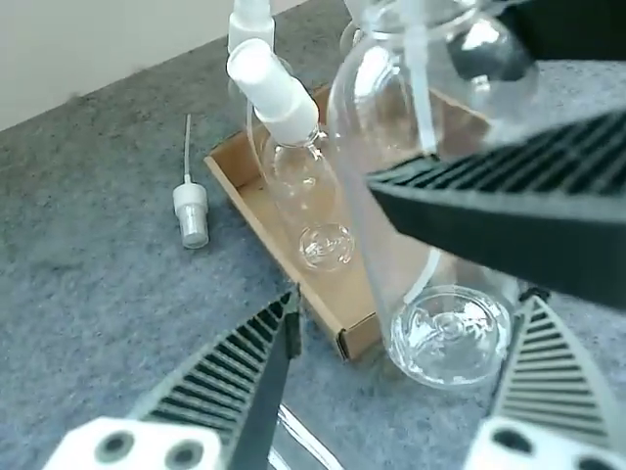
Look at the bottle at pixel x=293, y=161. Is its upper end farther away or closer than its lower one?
Closer.
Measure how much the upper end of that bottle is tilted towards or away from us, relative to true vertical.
Towards us by 4 deg.
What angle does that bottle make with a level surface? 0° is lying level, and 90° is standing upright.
86 deg.
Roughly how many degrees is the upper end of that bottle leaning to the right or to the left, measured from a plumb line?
To the right by 1 deg.
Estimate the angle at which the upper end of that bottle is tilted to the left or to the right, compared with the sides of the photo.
To the left by 15 deg.
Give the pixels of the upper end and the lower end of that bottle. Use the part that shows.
x=259, y=35 and x=323, y=274
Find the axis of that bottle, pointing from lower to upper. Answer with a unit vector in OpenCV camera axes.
(-0.13, -0.49, -0.86)
